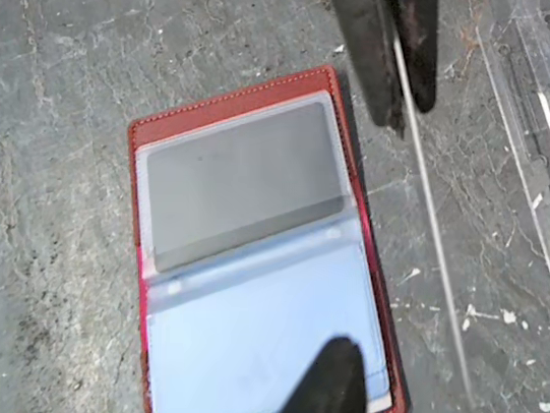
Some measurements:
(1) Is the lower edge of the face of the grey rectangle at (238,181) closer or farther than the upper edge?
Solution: Closer.
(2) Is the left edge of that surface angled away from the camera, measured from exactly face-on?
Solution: Yes.
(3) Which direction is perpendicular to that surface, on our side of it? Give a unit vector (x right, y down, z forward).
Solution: (-0.23, -0.24, -0.94)
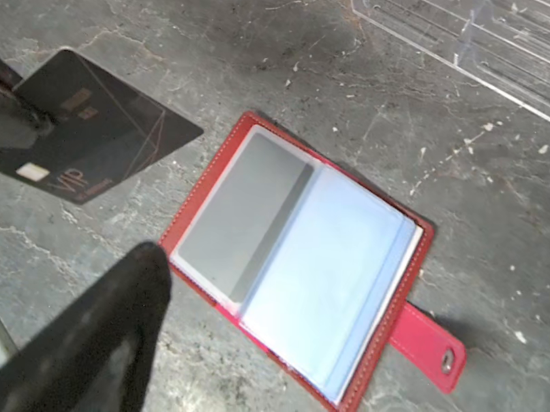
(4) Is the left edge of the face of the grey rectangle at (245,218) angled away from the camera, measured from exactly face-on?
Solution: Yes.
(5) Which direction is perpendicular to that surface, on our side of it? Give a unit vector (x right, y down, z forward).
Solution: (-0.37, -0.20, -0.91)
